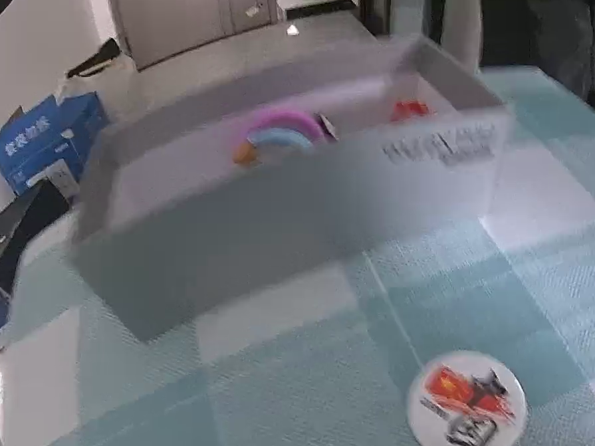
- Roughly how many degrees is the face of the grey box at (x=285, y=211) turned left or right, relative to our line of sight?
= 16 degrees right.
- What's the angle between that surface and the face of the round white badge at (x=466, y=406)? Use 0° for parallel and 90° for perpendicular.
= 89 degrees.
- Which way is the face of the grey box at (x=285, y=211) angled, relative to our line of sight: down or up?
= Down.
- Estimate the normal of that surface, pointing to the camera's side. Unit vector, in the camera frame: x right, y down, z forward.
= (0.24, 0.64, -0.73)
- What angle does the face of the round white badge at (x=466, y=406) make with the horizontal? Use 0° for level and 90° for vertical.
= 4 degrees.
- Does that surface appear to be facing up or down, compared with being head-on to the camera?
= Up.
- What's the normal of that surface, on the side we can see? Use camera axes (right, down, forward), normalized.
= (-0.28, -0.69, -0.67)
